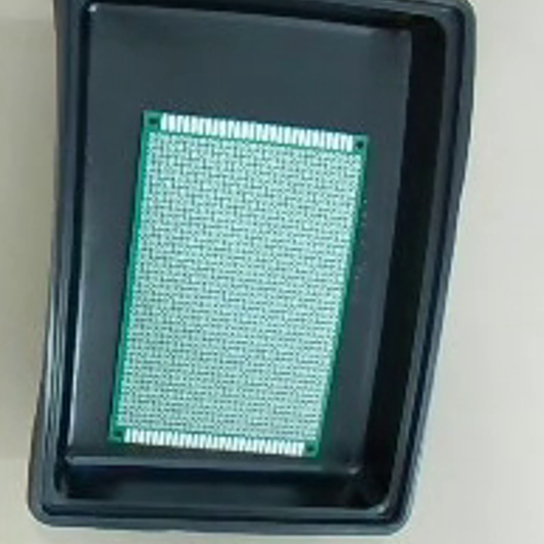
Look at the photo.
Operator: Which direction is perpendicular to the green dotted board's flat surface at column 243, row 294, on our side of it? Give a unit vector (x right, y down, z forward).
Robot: (0.24, 0.23, -0.95)
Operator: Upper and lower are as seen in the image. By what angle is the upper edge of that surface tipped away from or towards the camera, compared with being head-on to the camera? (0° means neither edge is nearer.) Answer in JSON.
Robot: {"direction": "towards", "degrees": 15}
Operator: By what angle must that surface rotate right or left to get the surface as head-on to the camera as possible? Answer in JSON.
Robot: {"turn": "left", "degrees": 12}
